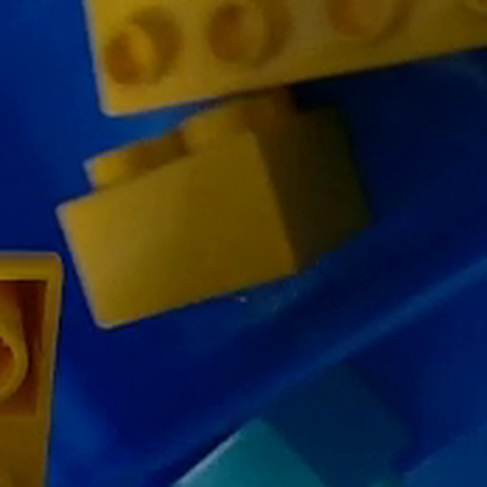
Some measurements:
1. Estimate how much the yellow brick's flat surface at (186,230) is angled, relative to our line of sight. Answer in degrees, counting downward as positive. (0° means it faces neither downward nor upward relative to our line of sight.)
13
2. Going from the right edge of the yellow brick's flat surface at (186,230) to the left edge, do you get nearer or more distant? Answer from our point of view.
More distant
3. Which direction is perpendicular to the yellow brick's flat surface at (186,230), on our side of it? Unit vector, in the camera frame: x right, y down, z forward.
[-0.35, 0.21, -0.91]
